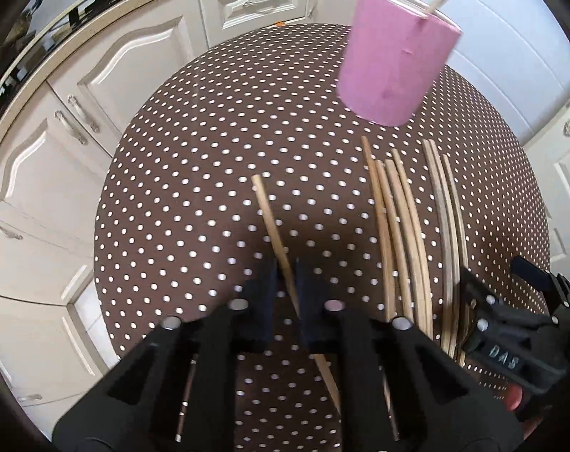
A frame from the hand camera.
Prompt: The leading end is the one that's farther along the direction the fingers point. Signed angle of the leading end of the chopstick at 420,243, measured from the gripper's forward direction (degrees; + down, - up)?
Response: -54

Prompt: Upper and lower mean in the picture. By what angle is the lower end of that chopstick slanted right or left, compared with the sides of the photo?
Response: Right by 11 deg.

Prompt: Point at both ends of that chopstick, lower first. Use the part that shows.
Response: 429,340 and 393,148

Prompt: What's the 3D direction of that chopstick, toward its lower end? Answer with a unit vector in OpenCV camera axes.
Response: x=0.07, y=0.96, z=-0.28

